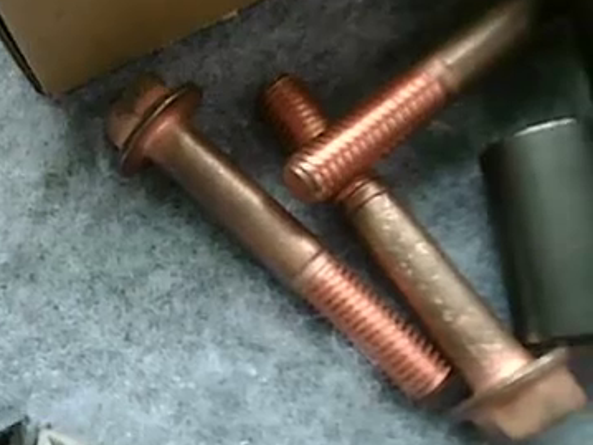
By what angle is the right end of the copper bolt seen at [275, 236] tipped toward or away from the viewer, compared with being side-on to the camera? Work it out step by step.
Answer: Ends: right [438, 388]; left [124, 94]
Axis, left to right (right, down, forward): x=0.72, y=0.69, z=-0.08
Result: toward by 5°
